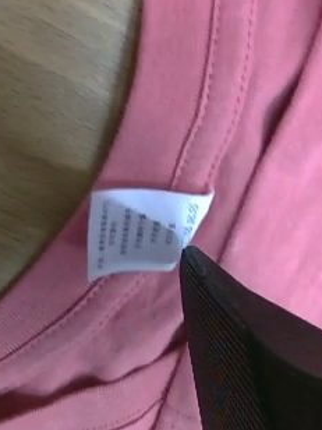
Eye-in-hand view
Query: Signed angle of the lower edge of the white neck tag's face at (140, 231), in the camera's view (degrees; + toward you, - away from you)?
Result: -28
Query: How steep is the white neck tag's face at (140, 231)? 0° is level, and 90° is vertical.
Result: 5°
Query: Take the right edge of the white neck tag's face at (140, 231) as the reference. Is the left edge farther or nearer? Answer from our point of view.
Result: nearer
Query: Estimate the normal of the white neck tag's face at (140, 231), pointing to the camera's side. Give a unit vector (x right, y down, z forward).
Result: (0.24, 0.43, -0.87)
